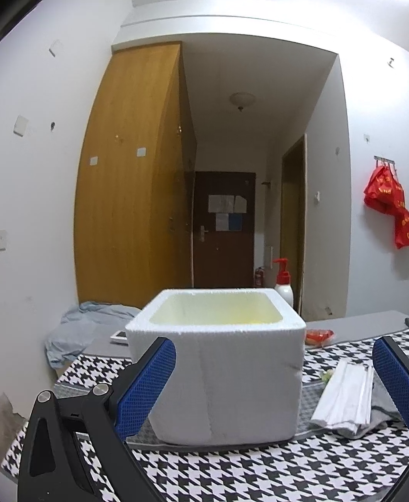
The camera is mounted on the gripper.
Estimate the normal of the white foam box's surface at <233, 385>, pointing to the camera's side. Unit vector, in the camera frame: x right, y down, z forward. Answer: [-0.08, 0.07, -0.99]
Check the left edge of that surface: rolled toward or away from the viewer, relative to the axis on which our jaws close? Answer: toward
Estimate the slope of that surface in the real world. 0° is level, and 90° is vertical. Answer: 89 degrees
